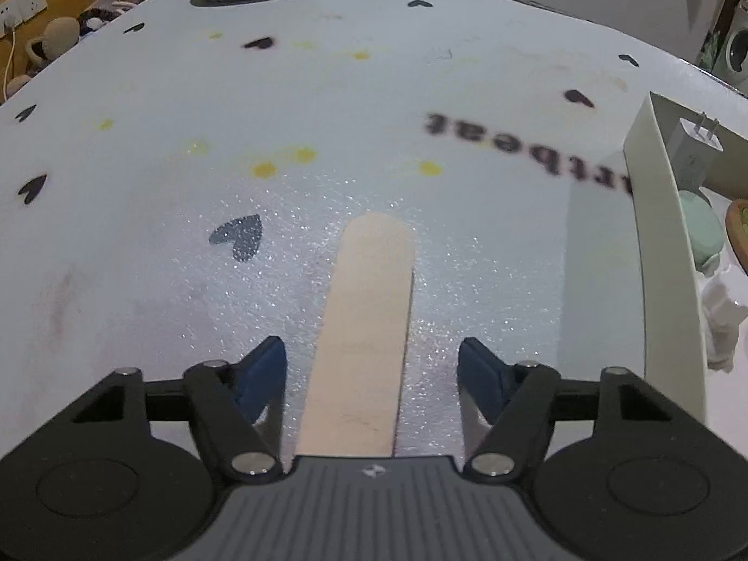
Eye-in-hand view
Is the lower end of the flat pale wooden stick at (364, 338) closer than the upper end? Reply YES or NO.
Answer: YES
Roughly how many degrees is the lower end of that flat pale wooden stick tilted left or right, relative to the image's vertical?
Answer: Left by 8 deg
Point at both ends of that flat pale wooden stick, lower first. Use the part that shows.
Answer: (346, 463) and (381, 212)
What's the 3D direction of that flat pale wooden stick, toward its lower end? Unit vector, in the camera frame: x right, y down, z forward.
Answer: (-0.11, 0.83, -0.54)
